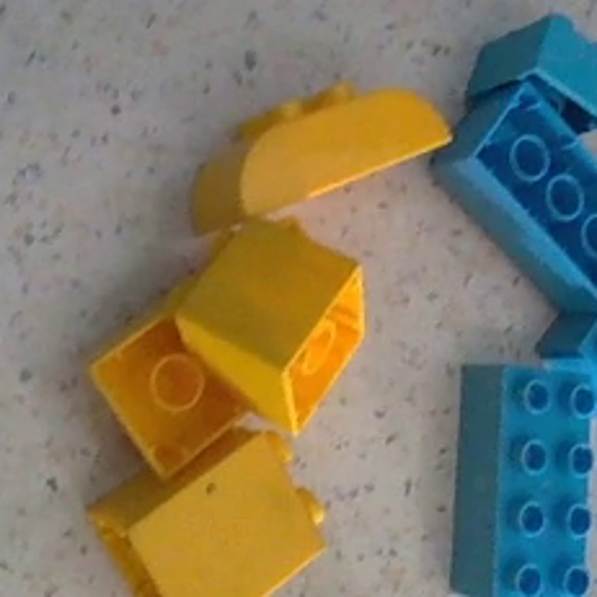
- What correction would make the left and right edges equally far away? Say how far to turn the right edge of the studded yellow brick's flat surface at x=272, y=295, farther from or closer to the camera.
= turn it 8° farther from the camera
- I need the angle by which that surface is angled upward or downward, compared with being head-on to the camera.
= 31° up
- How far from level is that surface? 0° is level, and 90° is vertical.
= 42°
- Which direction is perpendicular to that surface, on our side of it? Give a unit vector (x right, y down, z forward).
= (-0.09, -0.52, -0.85)
